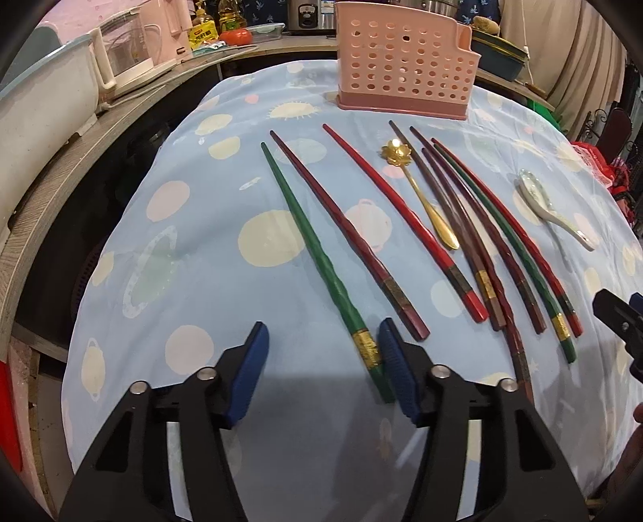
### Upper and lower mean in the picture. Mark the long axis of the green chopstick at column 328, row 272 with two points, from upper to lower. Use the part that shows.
column 262, row 142 and column 393, row 402

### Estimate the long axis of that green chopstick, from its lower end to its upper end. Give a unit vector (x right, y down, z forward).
x=-0.38, y=-0.77, z=0.51

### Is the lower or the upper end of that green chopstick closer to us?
lower

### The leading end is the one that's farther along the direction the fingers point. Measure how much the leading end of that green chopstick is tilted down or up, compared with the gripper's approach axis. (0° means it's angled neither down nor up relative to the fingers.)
41° up

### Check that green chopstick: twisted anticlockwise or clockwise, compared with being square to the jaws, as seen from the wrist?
anticlockwise

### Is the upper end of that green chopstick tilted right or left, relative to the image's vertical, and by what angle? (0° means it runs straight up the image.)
27° left

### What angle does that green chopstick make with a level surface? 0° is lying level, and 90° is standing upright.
0°

